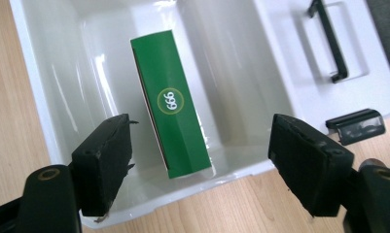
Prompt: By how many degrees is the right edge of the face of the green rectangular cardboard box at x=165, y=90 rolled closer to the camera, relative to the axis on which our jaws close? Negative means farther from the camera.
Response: -4

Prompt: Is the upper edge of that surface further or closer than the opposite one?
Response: Further.

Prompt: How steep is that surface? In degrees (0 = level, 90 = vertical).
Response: 1 degree.

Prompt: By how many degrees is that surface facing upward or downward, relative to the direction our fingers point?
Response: 24 degrees up.

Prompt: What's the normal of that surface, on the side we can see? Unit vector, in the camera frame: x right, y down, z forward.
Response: [0.13, -0.10, -0.99]

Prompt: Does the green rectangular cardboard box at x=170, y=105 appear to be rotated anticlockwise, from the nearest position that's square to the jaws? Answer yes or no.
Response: Yes.

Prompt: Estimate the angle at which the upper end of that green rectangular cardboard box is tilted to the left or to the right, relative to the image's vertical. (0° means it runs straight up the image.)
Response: 16 degrees left.

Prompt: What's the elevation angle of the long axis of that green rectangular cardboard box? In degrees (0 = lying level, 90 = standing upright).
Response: 1 degree.

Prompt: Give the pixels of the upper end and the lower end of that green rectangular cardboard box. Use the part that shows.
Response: x=150, y=35 and x=189, y=173

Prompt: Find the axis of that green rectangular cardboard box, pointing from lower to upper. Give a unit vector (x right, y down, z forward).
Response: [-0.28, -0.96, 0.05]

